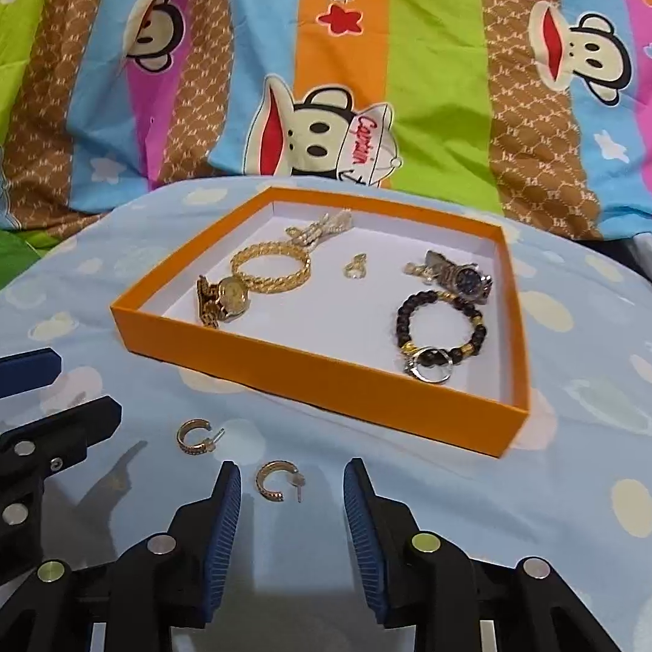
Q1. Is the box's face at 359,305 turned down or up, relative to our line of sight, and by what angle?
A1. 54° up

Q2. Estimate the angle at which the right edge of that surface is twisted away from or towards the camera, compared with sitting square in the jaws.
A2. 3° towards

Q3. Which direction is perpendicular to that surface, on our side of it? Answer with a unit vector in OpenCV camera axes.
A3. x=0.02, y=-0.78, z=-0.63

